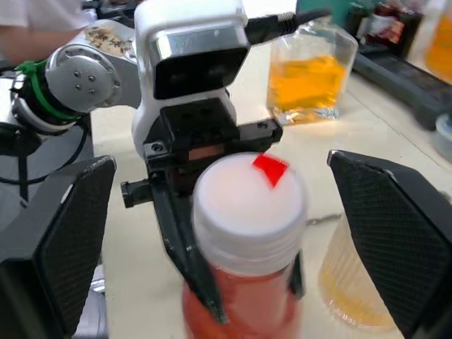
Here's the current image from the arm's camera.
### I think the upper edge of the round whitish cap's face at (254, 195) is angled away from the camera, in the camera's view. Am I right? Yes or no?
yes

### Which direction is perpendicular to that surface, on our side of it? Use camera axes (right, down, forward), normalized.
(0.00, -0.59, -0.81)

